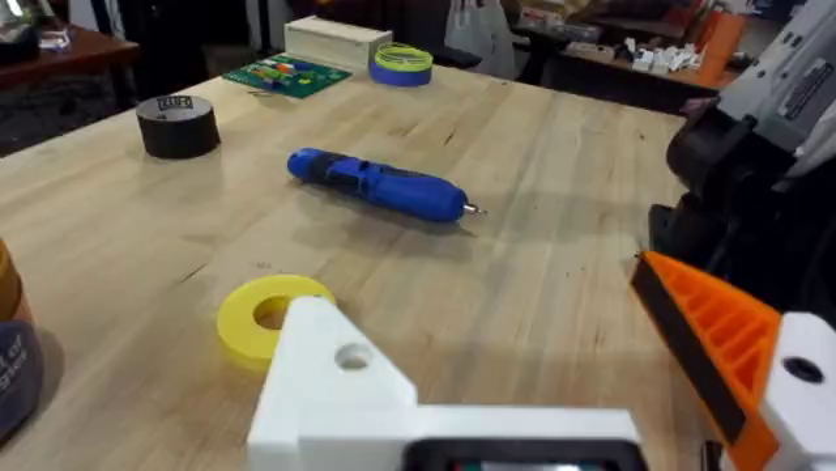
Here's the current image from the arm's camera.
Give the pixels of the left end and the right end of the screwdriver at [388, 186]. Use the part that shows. [288, 157] and [484, 213]
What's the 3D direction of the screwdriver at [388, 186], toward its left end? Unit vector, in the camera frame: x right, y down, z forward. x=-0.92, y=-0.28, z=0.28
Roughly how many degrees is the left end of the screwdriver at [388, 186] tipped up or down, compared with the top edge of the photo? 16° up
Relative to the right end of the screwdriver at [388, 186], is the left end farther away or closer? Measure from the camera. farther away
